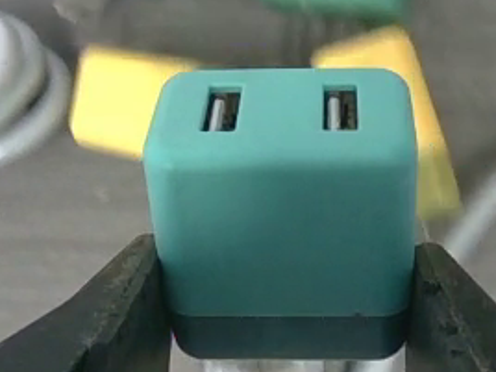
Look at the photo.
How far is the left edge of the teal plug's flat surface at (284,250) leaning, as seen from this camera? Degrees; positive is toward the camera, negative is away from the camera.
-5

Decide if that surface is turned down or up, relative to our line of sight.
Down.

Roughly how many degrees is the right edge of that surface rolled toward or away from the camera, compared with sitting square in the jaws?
3 degrees toward the camera.

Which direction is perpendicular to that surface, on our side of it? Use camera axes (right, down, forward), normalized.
x=-0.10, y=0.55, z=-0.83

